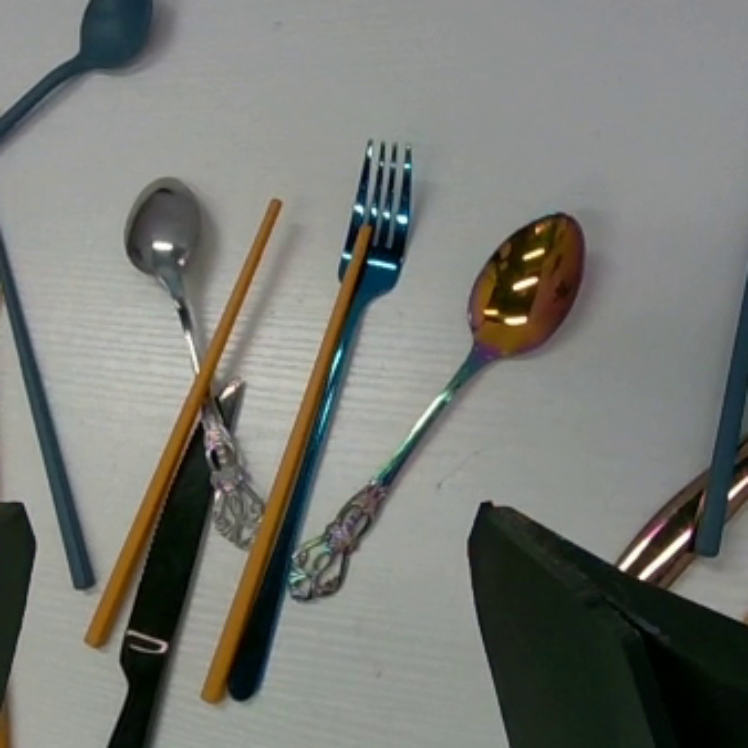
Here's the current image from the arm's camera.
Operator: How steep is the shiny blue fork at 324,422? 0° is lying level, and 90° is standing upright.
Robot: 1 degree.
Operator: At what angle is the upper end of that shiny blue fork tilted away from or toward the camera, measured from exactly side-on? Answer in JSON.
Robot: {"direction": "away", "degrees": 7}
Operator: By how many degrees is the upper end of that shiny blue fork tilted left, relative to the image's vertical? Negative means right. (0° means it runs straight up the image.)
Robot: -18
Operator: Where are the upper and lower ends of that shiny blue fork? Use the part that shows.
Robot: 412,146 and 235,698
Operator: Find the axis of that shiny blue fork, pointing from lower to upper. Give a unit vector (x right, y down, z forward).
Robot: [0.29, -0.94, 0.18]
